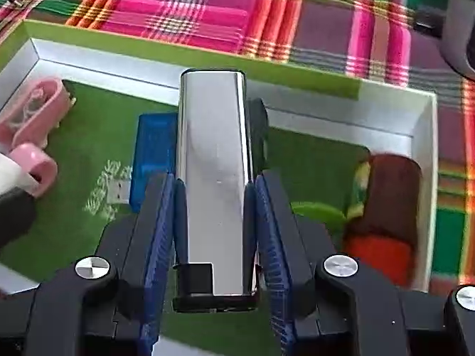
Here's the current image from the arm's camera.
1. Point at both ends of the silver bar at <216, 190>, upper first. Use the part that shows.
<212, 69> and <220, 310>
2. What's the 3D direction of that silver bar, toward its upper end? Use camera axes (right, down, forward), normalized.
(-0.05, -0.94, 0.34)
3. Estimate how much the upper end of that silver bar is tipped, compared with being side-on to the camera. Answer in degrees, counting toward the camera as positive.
-20
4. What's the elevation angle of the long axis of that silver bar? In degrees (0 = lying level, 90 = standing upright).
10 degrees
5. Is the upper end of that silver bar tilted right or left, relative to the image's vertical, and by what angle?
left by 2 degrees
